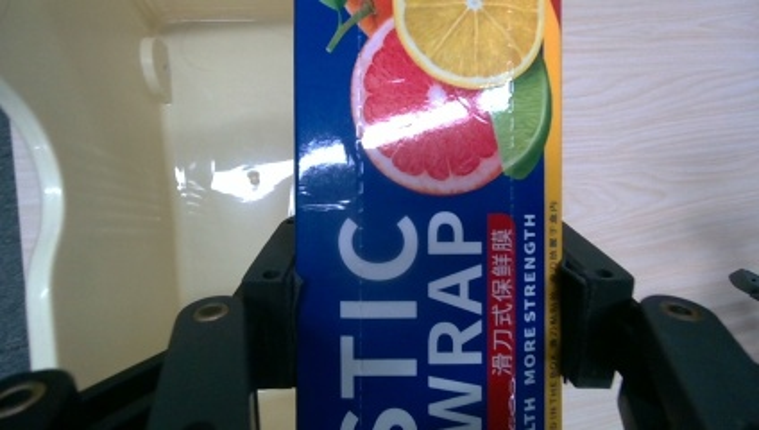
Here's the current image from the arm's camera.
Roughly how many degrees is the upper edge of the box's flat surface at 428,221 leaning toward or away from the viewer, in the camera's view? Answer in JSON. {"direction": "none", "degrees": 0}
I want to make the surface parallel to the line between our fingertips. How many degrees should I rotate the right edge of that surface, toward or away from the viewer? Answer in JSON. {"turn": "toward", "degrees": 1}
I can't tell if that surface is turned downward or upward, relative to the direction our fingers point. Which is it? Up.
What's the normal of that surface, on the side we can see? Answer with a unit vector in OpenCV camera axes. x=0.02, y=-0.02, z=-1.00
